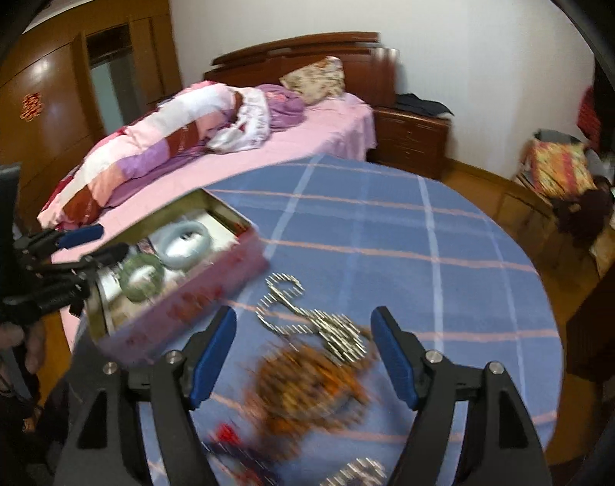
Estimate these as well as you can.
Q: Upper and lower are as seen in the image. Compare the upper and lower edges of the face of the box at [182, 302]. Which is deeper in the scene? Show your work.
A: Normal (right, down, forward): (0.73, 0.41, -0.54)
Result: The lower edge.
